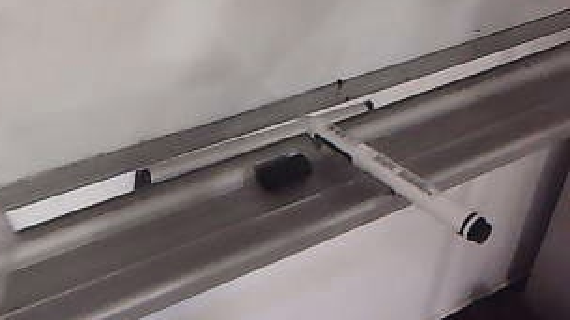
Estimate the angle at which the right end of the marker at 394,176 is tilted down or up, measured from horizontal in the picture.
32° down
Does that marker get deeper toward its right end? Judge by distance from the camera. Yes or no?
No
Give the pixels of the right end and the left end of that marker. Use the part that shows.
488,235 and 308,122
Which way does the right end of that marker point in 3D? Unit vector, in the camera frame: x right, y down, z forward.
x=0.72, y=0.48, z=-0.50
